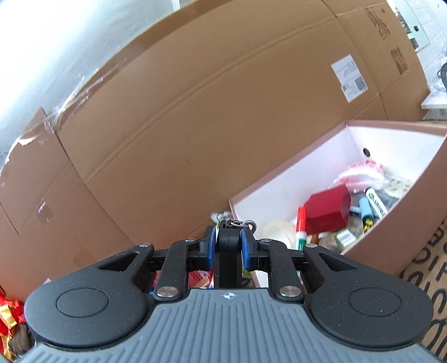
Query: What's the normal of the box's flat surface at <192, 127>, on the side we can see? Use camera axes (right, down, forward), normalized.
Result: x=0.06, y=0.24, z=-0.97
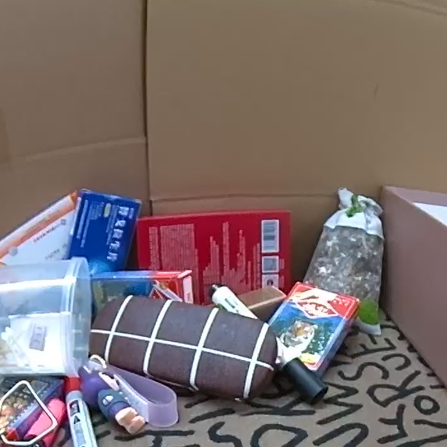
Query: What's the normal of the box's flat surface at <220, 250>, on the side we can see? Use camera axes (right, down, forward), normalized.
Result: x=0.14, y=0.08, z=-0.99
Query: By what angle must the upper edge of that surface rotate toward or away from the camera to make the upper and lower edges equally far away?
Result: turn it 8° away from the camera
